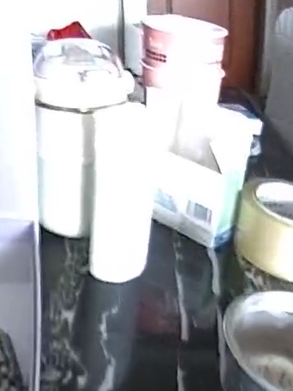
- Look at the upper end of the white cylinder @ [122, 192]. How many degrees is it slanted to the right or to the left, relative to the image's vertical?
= to the right by 3°
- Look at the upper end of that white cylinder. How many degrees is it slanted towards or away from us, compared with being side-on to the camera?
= towards us by 26°
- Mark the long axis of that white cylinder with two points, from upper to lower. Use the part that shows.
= [125, 102] and [115, 283]
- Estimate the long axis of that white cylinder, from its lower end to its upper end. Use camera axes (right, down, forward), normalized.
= x=0.09, y=-0.90, z=-0.43
